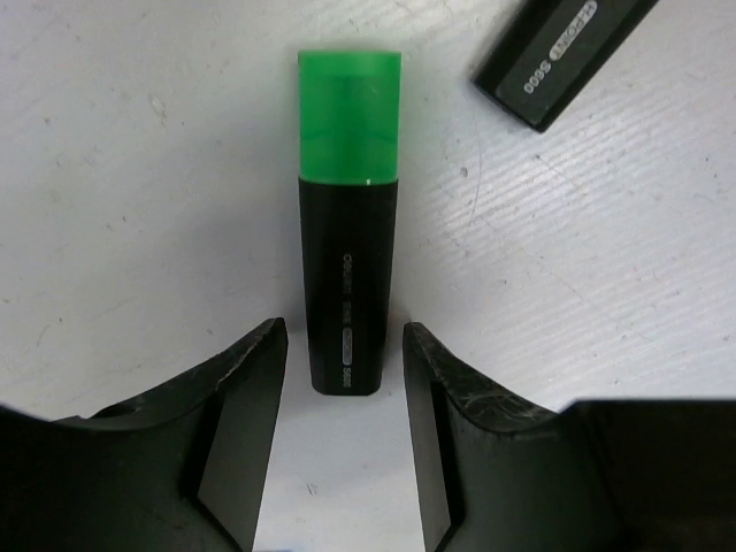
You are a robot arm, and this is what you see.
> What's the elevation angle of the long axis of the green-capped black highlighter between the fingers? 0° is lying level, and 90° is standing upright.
1°
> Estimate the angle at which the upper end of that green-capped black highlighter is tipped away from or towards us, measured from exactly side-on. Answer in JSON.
{"direction": "towards", "degrees": 21}
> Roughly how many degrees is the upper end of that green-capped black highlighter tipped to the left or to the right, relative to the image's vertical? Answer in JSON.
{"direction": "none", "degrees": 0}
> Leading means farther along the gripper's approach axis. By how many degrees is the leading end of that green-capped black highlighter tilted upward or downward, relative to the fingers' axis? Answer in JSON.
{"direction": "up", "degrees": 64}
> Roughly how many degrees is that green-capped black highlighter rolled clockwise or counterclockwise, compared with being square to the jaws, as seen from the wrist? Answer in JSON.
{"direction": "CW", "degrees": 1}
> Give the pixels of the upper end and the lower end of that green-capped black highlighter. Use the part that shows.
(348, 51) and (349, 395)
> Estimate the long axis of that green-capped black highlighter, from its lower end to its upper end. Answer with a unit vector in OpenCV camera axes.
[0.01, -0.91, -0.41]
